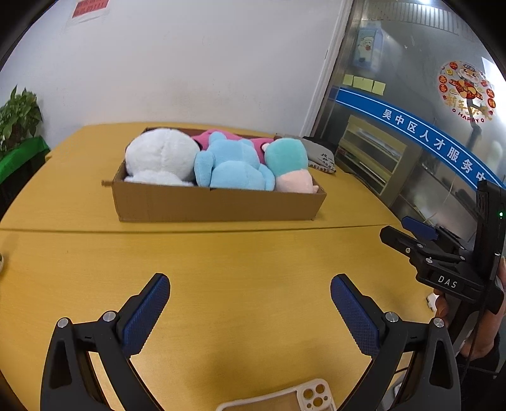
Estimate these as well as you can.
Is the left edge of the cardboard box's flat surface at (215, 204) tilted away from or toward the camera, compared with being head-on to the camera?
toward
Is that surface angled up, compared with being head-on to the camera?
no
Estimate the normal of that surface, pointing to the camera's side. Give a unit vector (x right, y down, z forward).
(0.30, 0.65, -0.70)
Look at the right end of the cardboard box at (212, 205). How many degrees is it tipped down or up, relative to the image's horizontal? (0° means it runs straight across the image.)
down by 1 deg
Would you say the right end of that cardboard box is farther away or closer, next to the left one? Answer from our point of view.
farther away
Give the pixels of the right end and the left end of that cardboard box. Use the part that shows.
(325, 209) and (101, 203)
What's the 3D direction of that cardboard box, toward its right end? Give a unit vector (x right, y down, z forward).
(0.91, 0.03, 0.41)
